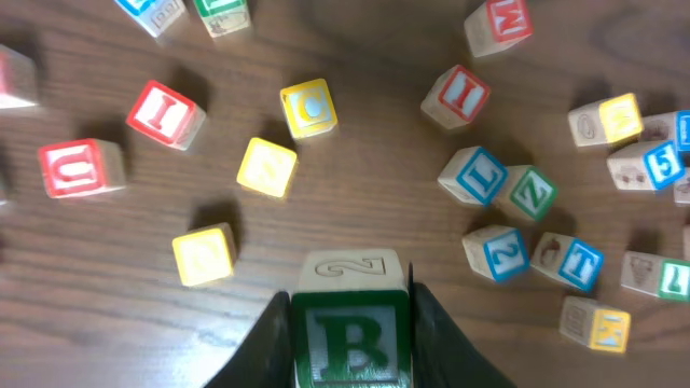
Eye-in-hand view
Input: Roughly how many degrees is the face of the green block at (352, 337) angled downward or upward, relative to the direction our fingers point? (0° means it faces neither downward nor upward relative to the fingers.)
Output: 12° up
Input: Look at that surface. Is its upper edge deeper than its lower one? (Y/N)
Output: N
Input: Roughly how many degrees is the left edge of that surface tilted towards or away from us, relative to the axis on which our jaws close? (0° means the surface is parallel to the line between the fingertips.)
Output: 0°
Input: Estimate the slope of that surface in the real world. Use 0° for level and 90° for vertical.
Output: 14°
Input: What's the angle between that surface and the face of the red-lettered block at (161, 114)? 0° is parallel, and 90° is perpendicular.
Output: 14°
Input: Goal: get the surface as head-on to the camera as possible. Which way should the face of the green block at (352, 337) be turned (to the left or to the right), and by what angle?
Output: turn it 2° left
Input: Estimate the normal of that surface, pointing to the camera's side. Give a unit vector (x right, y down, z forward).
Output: (0.01, 0.21, -0.98)
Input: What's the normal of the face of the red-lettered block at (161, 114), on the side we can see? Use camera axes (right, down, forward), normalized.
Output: (0.17, 0.03, -0.99)
